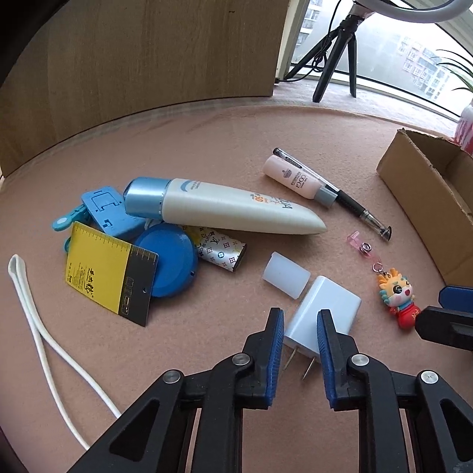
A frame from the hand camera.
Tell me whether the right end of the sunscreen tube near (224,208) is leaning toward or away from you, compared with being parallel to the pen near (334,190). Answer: Away.
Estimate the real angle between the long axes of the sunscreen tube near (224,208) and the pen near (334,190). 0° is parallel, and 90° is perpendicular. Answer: 45°.
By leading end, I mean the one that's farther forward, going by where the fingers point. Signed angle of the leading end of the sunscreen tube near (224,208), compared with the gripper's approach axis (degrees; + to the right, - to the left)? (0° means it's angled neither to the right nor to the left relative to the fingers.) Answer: 72
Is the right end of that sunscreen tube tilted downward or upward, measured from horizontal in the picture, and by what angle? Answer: Down by 9°.
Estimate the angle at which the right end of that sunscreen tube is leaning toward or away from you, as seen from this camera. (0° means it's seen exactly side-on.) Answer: Away by 1°.
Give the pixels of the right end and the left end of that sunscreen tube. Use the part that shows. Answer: (326,227) and (123,194)
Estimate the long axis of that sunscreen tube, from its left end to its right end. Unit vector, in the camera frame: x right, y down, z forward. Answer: (0.98, 0.15, 0.08)
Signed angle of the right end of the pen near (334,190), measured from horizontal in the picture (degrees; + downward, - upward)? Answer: 38
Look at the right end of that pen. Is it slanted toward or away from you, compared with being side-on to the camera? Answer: Toward.
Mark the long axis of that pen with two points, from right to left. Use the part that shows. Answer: (390,237) and (275,147)
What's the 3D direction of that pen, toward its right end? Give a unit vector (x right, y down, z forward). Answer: (0.66, 0.63, -0.41)
